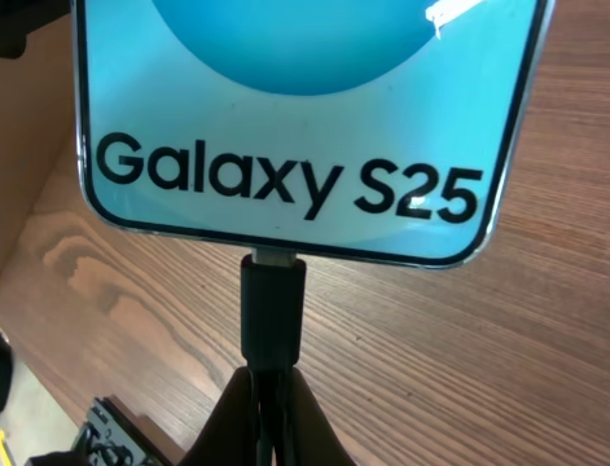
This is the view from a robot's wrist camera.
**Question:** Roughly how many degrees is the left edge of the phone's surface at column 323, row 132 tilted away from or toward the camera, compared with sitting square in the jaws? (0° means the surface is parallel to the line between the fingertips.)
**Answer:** away by 4 degrees

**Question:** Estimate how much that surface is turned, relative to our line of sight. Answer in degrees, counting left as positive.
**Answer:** -3

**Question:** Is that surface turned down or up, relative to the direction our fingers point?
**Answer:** up

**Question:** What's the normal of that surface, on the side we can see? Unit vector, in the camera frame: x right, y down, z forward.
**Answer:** [0.00, 0.27, -0.96]

